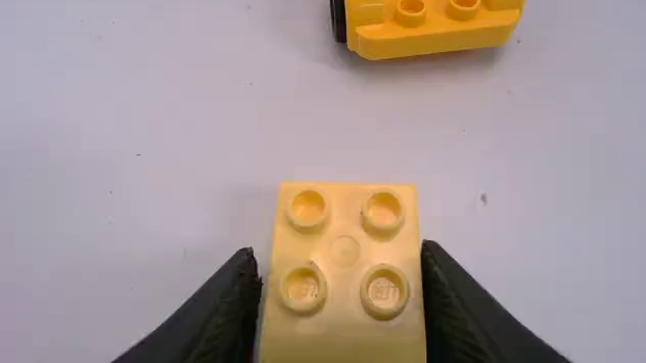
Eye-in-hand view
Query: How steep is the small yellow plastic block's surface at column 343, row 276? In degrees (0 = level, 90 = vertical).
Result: 4°
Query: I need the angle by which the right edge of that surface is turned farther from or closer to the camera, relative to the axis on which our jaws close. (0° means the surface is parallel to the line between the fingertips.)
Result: closer by 2°
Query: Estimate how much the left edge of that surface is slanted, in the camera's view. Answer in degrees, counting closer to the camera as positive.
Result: -2
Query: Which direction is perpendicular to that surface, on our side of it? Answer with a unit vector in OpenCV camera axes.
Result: [-0.07, -0.35, -0.93]
